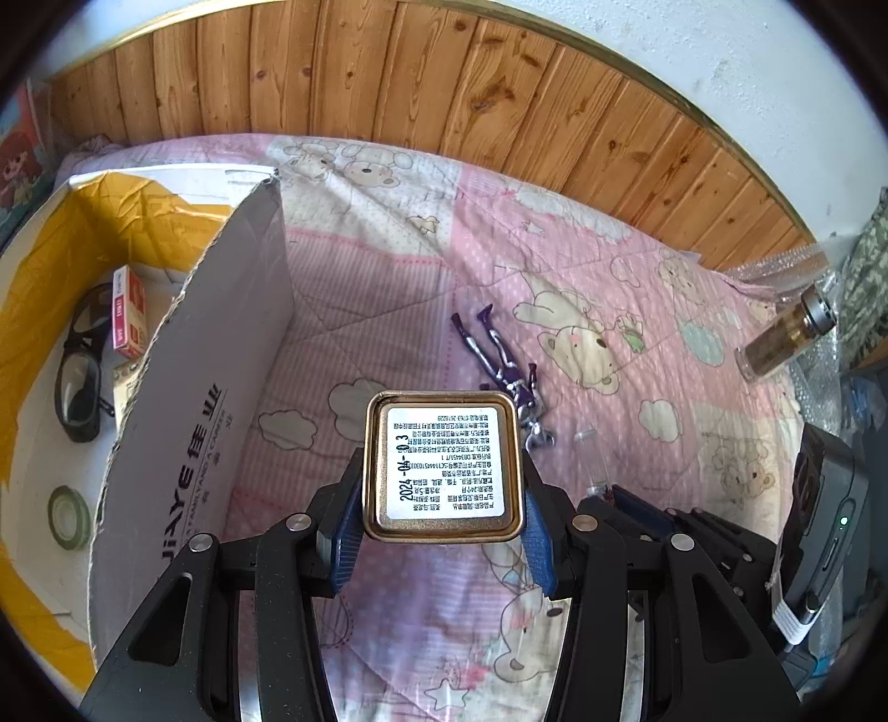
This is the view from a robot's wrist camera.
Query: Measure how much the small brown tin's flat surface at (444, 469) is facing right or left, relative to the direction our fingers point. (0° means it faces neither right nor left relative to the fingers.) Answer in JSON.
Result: {"direction": "right", "degrees": 3}
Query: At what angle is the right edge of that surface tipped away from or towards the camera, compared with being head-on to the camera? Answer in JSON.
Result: {"direction": "away", "degrees": 4}
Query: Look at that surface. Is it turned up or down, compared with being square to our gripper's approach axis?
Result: up
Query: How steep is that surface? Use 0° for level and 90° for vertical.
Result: 11 degrees
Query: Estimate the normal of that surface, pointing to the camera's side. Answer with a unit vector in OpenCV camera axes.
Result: (0.07, -0.43, -0.90)
